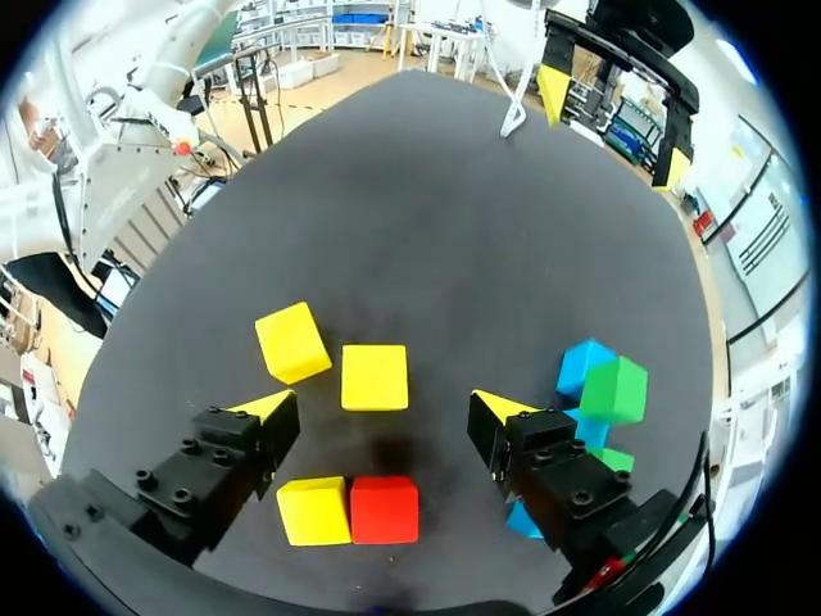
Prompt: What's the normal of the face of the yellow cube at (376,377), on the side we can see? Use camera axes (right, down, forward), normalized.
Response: [0.11, -0.38, -0.92]

